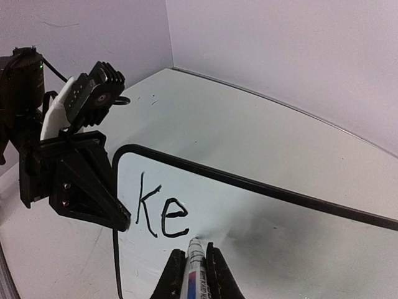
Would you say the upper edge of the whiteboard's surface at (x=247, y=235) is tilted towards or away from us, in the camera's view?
Towards
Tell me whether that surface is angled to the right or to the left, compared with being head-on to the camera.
Left
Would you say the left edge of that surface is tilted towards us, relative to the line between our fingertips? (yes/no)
No
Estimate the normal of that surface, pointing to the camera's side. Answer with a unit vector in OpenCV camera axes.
[-0.39, 0.20, -0.90]
